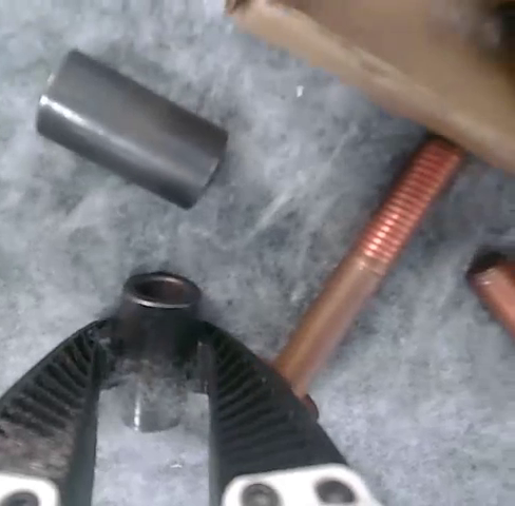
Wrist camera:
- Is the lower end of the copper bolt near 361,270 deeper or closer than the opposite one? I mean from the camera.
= Deeper.
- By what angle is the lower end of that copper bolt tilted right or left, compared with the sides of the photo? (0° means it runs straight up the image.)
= Left by 34 degrees.
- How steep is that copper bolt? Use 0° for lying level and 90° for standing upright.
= 1 degree.
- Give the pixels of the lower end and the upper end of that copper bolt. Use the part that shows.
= 283,385 and 448,142
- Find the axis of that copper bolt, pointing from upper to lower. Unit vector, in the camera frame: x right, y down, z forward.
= x=-0.49, y=0.84, z=0.22
